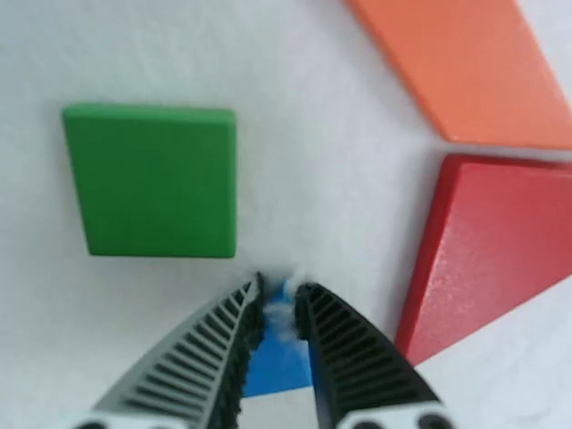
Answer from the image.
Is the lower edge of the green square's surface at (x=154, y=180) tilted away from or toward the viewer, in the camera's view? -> away
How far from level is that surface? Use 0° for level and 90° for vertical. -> 1 deg
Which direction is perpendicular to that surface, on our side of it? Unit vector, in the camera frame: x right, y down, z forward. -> x=0.01, y=0.47, z=-0.88
